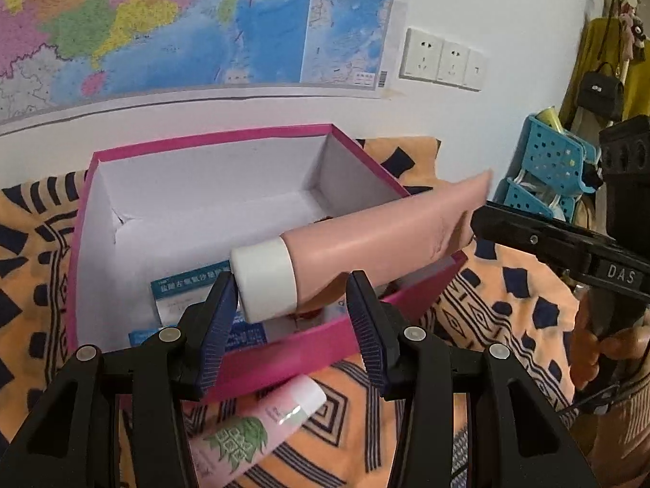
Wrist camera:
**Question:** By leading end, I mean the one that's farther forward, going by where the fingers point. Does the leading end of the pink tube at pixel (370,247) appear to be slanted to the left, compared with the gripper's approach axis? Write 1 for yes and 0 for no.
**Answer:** 0

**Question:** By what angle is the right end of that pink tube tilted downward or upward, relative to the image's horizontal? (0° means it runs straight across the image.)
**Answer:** up by 21°

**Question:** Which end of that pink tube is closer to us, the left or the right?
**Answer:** left

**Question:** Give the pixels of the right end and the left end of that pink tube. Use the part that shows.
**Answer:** (498,191) and (236,292)

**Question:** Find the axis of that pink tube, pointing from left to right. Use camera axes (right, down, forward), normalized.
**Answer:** x=0.90, y=-0.30, z=0.33

